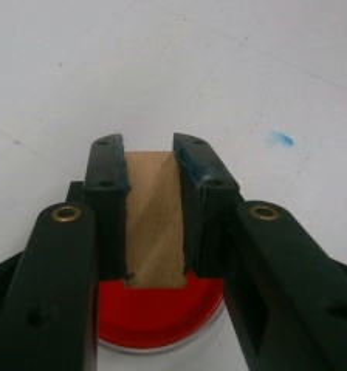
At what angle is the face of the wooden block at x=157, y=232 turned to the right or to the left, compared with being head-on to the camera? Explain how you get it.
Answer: Normal (right, down, forward): x=0.12, y=-0.26, z=-0.96
Result: right by 4 deg
